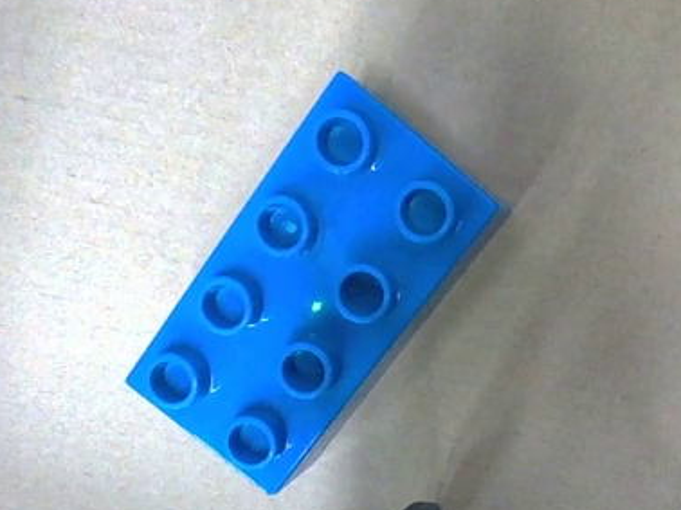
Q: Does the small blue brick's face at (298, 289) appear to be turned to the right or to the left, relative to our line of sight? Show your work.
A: Normal (right, down, forward): [-0.27, 0.02, -0.96]
Result: left
